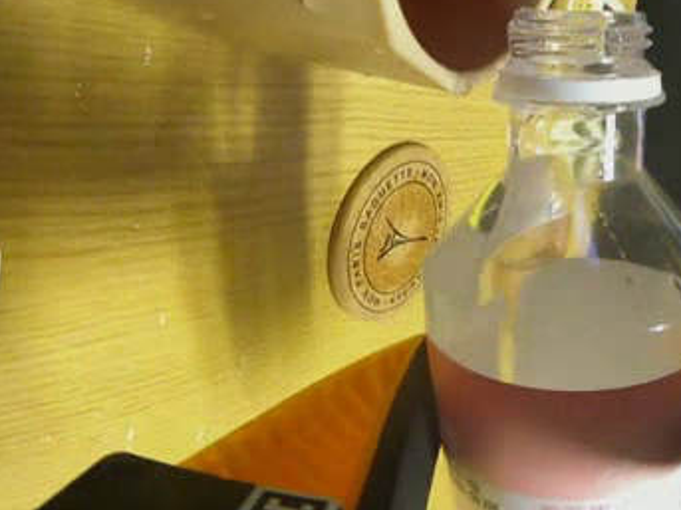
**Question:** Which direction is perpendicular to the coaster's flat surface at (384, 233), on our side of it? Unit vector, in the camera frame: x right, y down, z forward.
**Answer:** (0.75, 0.23, -0.63)

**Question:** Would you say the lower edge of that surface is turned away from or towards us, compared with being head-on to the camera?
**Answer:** Away from us.

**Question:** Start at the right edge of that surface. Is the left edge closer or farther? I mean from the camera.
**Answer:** Closer.

